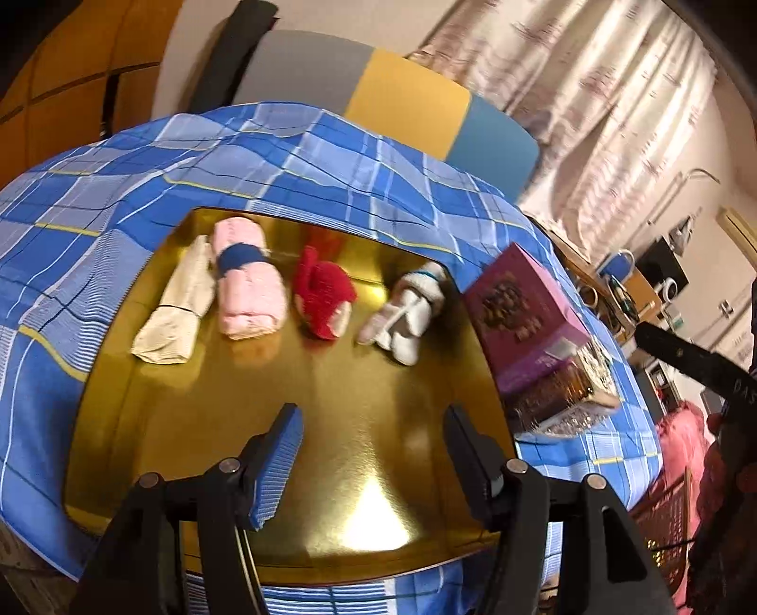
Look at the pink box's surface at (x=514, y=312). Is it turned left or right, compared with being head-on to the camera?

Left.

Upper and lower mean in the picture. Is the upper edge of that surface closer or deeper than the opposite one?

Deeper.

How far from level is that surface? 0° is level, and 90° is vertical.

82 degrees.

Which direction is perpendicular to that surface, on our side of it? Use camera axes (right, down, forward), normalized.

[-0.85, -0.29, -0.44]

